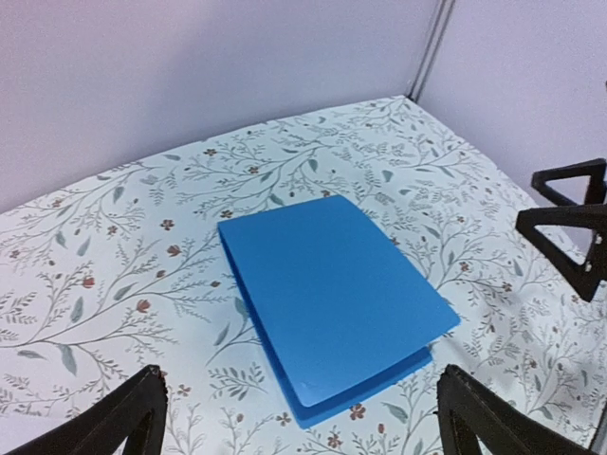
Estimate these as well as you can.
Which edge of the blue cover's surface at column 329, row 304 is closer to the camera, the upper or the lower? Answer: the lower edge
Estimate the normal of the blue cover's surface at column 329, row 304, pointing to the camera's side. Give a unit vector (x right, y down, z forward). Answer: x=0.04, y=-0.73, z=-0.68
